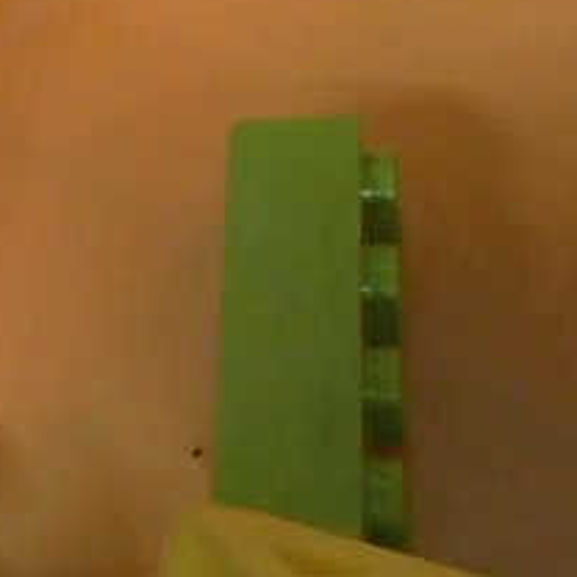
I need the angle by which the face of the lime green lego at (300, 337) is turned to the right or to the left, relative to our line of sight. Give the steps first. Normal (right, down, forward): [-0.14, -0.38, -0.91]
Result: 8 degrees left
